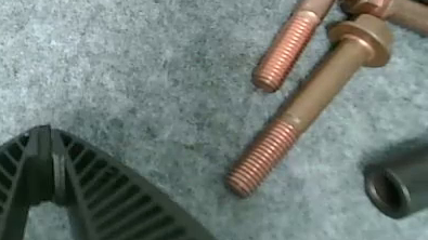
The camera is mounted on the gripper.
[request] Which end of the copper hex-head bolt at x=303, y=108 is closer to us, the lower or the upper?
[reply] Lower.
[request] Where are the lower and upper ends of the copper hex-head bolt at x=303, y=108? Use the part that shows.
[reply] x=232, y=191 and x=380, y=19
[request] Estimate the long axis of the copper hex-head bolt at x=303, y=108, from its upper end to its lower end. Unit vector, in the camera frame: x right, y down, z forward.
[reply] (-0.63, 0.72, -0.29)
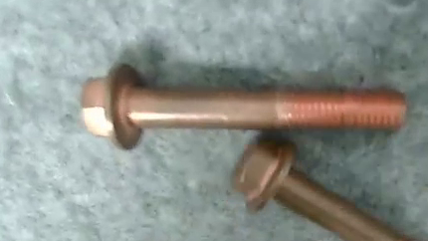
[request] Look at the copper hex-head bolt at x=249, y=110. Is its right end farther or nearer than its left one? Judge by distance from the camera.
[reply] Nearer.
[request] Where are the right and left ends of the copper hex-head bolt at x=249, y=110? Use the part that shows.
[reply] x=405, y=113 and x=81, y=106
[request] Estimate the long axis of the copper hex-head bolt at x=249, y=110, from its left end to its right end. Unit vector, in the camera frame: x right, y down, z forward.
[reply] (0.97, 0.01, -0.24)
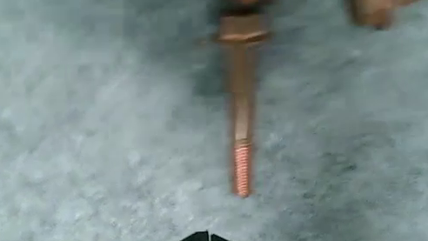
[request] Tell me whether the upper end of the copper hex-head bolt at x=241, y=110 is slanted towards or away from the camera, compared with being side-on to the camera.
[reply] Towards.
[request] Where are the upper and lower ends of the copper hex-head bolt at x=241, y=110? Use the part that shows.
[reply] x=240, y=15 and x=242, y=197
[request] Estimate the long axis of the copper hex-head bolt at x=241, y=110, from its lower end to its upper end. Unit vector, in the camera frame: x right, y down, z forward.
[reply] (-0.05, -0.88, -0.46)
